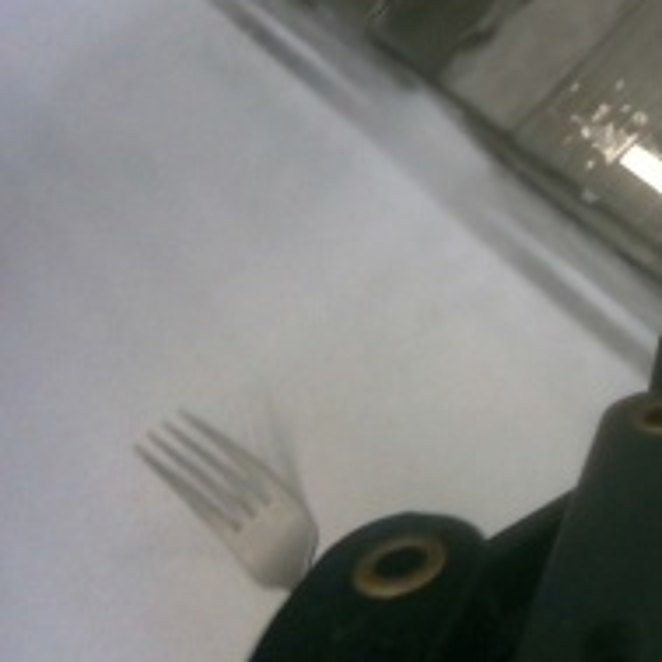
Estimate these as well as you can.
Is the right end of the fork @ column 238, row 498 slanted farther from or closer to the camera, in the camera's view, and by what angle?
38° closer.
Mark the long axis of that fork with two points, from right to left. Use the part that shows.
column 311, row 568 and column 161, row 425
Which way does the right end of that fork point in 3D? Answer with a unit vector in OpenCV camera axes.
(0.57, 0.49, -0.66)
